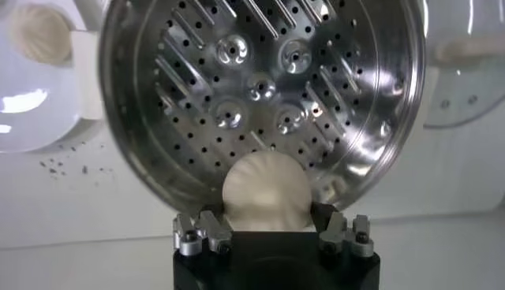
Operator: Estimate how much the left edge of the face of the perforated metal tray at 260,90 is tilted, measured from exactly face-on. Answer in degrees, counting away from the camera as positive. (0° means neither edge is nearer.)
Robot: -5
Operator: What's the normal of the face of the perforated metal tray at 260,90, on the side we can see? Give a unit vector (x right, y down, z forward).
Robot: [0.05, 0.32, -0.95]
